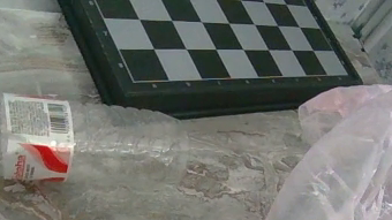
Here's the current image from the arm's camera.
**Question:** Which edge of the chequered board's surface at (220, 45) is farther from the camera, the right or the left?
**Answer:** the right edge

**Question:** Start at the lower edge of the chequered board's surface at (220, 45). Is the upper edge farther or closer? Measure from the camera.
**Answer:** farther

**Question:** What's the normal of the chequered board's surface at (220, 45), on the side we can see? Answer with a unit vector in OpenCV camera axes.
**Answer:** x=0.39, y=-0.64, z=-0.66

